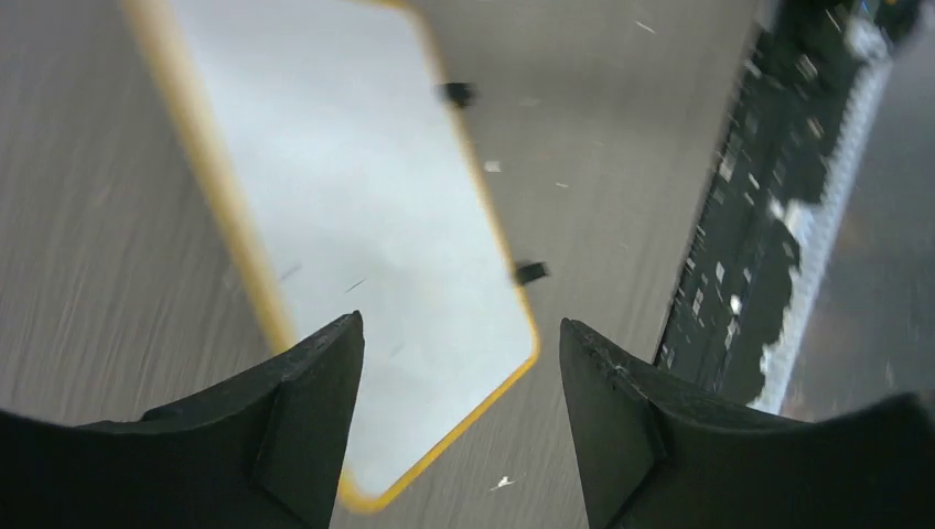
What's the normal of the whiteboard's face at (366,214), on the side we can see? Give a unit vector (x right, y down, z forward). (0.74, -0.16, -0.65)
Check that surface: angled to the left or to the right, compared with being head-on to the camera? to the right
